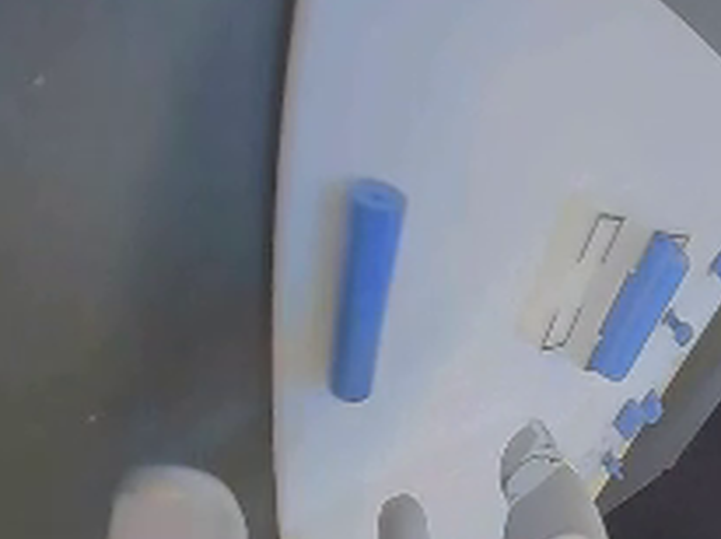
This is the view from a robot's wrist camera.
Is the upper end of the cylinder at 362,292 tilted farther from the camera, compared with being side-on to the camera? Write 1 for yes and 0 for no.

0

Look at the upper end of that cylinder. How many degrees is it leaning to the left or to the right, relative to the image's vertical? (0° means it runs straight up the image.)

7° to the right

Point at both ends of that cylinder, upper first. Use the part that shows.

378,180 and 350,401

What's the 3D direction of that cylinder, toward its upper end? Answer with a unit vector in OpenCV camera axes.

x=0.13, y=-0.88, z=-0.46

